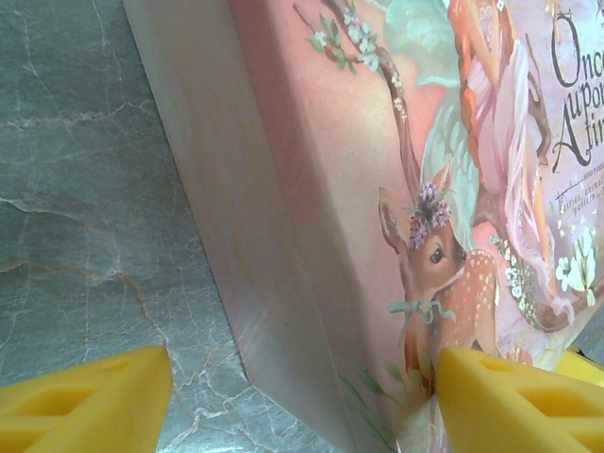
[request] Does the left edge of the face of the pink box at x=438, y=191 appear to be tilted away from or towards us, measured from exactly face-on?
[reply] towards
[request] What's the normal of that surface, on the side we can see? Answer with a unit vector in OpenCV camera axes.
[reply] (0.58, 0.00, -0.81)
